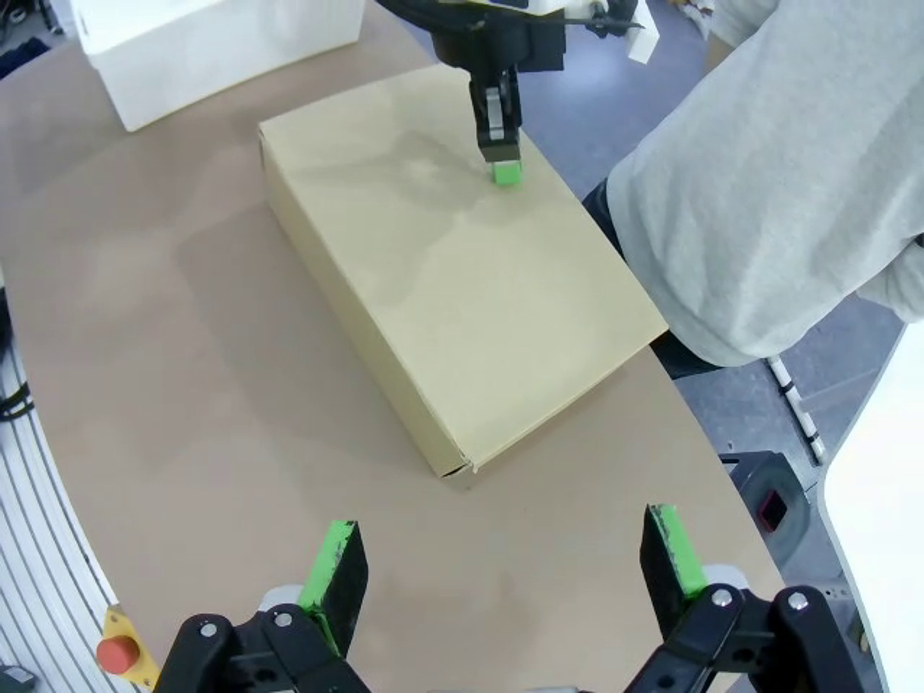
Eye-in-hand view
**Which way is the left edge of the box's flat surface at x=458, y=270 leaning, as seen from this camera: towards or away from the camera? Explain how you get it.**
Normal (right, down, forward): x=0.17, y=-0.34, z=-0.93
Result: towards

